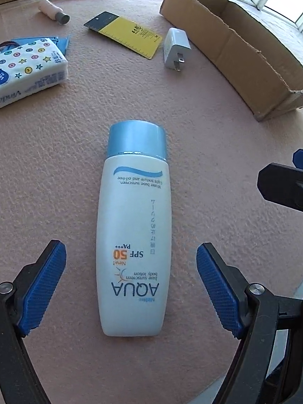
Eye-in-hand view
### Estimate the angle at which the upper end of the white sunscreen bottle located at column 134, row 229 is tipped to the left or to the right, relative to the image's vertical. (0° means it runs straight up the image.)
2° right

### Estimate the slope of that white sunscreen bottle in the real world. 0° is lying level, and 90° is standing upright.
2°

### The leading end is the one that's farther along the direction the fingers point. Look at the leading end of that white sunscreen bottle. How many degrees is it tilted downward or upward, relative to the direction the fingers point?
54° up

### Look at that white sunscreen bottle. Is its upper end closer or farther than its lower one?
farther

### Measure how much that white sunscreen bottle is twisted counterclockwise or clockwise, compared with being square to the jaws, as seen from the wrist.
3° CW

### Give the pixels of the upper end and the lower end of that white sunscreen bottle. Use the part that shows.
column 138, row 120 and column 130, row 336

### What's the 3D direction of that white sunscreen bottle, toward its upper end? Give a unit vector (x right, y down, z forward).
x=0.01, y=-0.96, z=0.28

